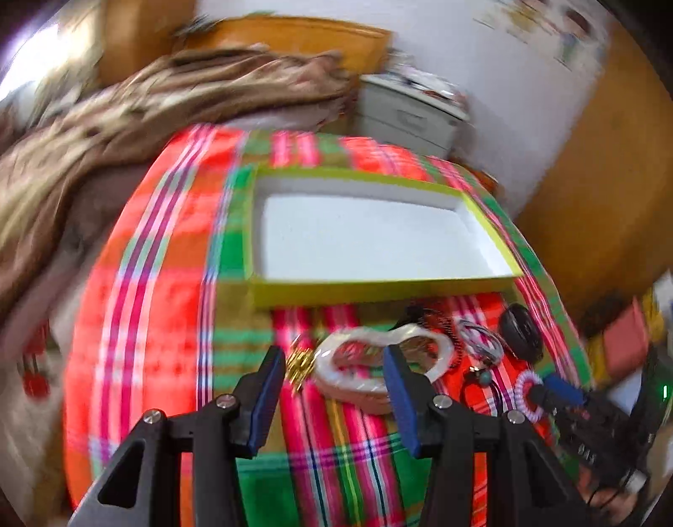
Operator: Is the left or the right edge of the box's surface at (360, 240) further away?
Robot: Right
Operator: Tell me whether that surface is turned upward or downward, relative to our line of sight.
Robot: Up
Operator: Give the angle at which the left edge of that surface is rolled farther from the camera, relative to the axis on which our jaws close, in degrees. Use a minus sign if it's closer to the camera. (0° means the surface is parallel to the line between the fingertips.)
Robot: -12
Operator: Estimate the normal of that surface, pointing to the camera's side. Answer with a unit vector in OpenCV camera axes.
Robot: x=0.23, y=-0.64, z=-0.73
